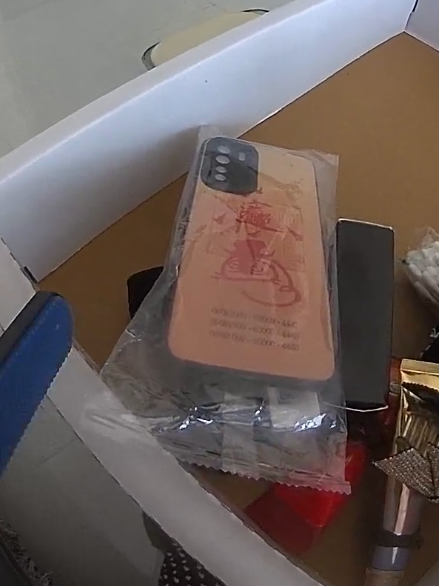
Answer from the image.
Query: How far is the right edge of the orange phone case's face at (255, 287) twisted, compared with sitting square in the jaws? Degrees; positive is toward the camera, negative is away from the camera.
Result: -14
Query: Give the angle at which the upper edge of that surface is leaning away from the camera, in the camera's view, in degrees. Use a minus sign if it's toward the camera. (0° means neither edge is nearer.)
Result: 35
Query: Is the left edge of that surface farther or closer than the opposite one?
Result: Closer
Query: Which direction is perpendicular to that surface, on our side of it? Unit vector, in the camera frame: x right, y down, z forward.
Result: [0.19, -0.55, -0.81]
